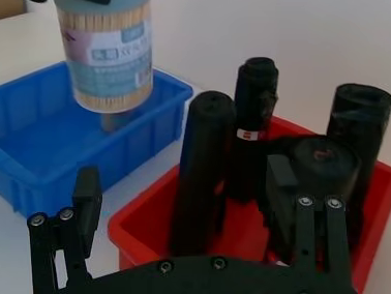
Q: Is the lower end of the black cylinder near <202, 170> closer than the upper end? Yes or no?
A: No
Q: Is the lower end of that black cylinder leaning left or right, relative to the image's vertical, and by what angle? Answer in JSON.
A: {"direction": "left", "degrees": 10}
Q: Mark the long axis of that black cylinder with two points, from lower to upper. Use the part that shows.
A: <188, 258> and <216, 91>
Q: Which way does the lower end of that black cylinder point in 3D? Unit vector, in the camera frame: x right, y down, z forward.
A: (-0.12, 0.77, 0.62)
